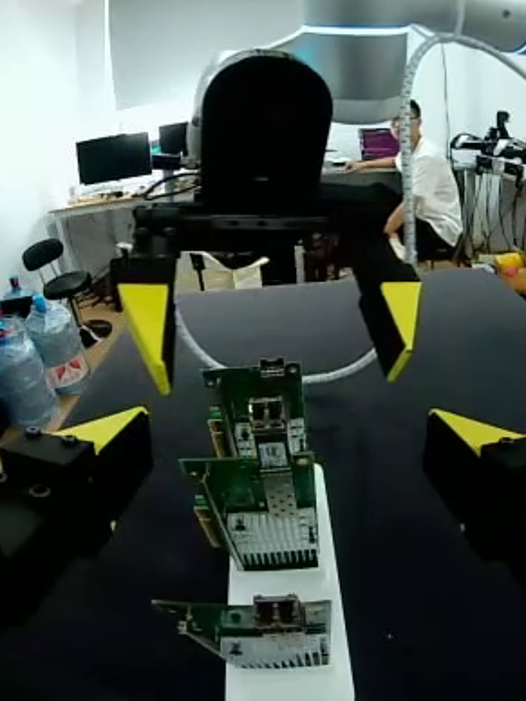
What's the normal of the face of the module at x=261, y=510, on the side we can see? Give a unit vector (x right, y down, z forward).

(-0.01, 0.51, -0.86)

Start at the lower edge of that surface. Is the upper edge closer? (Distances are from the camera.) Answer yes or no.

yes

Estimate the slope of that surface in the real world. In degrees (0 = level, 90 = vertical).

87°

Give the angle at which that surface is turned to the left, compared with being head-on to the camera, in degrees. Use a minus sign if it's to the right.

0

